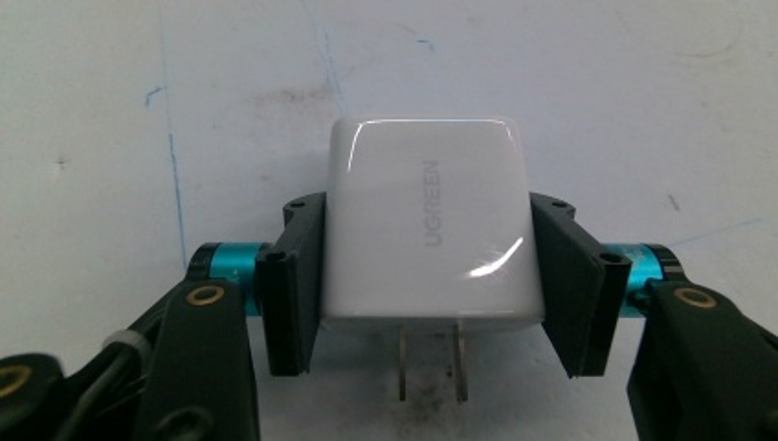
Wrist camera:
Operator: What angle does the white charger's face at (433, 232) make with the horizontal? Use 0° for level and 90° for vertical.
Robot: 1 degree
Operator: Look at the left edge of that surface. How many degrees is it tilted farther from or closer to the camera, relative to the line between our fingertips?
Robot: 1 degree closer
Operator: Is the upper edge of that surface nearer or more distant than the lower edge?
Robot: more distant
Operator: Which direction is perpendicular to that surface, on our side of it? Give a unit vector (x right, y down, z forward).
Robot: x=0.02, y=-0.39, z=-0.92
